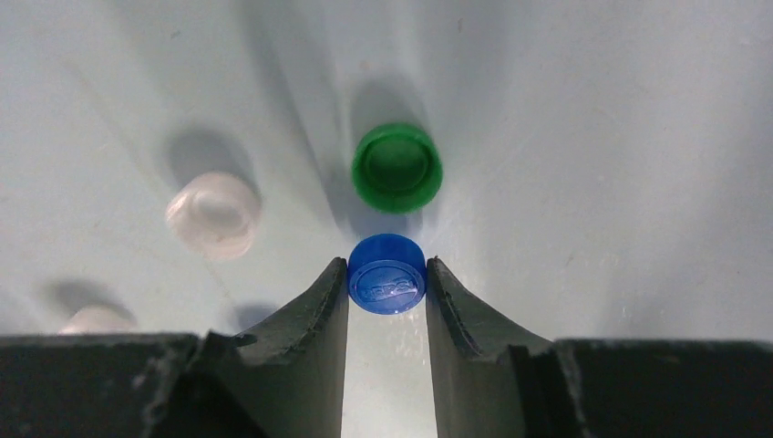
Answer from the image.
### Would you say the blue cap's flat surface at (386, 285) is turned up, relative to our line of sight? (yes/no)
no

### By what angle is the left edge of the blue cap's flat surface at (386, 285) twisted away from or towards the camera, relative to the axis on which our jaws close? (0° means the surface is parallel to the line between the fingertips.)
2 degrees towards the camera

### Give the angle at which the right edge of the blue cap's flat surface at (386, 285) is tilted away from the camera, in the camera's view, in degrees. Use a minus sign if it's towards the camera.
2

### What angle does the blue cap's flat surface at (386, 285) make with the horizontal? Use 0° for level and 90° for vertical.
6 degrees

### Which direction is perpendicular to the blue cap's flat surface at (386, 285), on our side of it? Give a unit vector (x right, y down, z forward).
(0.02, 0.48, -0.88)

